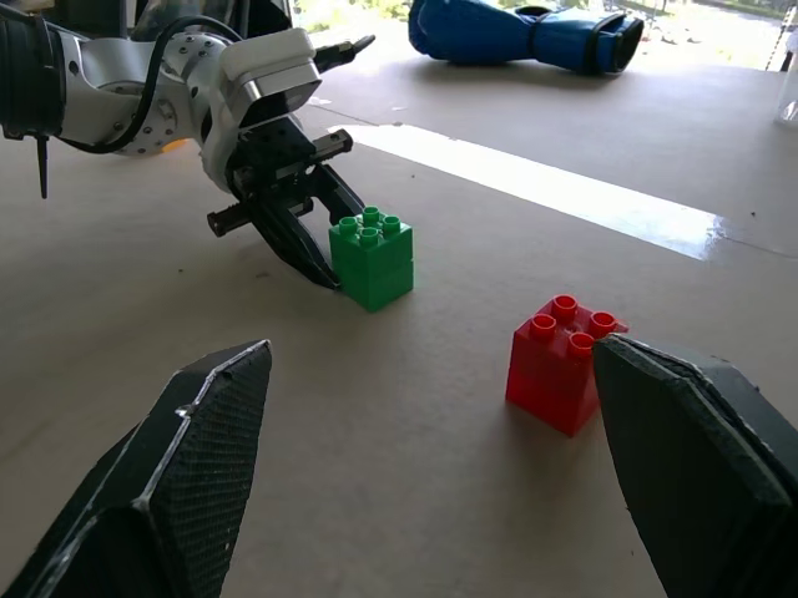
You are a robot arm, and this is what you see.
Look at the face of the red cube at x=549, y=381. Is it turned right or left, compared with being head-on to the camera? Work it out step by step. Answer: Normal (right, down, forward): (-0.69, 0.36, -0.63)
Result: Left
